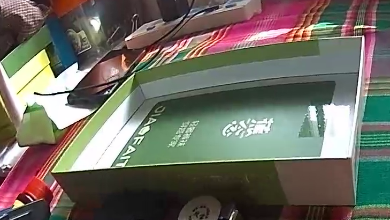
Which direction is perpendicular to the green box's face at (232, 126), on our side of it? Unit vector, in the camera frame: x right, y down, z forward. [-0.38, -0.80, -0.46]
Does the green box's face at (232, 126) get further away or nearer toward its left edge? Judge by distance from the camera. Further away.
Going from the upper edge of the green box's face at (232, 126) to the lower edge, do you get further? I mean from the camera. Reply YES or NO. NO
